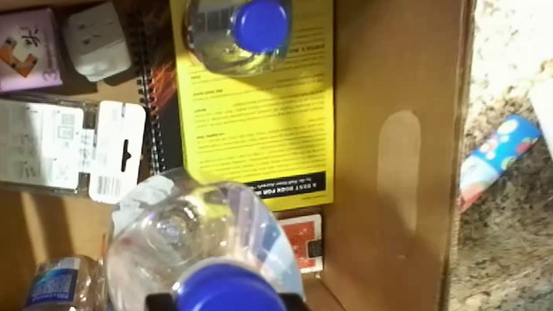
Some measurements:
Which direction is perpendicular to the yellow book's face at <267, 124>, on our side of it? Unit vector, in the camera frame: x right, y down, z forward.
x=0.23, y=0.21, z=-0.95
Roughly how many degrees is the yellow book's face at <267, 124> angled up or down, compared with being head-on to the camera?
Down by 9 deg
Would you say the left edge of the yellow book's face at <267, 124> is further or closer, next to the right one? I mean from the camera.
Closer
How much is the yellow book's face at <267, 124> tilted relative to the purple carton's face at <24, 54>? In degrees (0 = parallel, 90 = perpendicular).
2 deg
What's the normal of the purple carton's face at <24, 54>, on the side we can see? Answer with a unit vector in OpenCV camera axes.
x=0.25, y=0.22, z=-0.94
